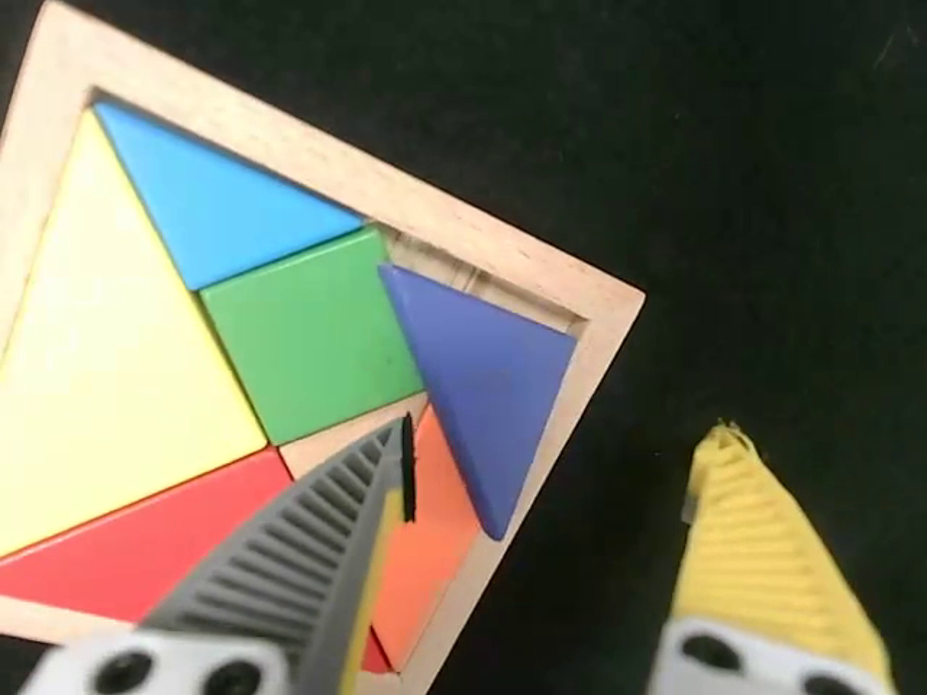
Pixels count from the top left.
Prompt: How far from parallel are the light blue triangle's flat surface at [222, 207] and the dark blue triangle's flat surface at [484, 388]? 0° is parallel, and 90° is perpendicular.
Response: 2°

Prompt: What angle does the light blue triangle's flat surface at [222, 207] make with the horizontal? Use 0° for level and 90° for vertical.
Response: 2°

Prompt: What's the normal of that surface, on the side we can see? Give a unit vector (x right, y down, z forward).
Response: (0.22, 0.33, -0.92)

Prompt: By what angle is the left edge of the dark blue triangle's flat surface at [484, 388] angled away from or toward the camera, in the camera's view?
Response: Toward the camera by 18°

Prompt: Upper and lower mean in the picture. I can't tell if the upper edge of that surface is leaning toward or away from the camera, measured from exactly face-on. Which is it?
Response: Toward the camera

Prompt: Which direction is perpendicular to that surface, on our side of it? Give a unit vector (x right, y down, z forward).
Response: (0.26, 0.32, -0.91)

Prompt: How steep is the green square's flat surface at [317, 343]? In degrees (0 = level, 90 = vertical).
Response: 2°

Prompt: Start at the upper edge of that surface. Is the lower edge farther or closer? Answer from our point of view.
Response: Farther

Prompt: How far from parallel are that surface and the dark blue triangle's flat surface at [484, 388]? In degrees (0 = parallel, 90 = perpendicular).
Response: 2°

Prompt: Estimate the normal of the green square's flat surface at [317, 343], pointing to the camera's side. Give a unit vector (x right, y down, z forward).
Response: (0.22, 0.33, -0.92)

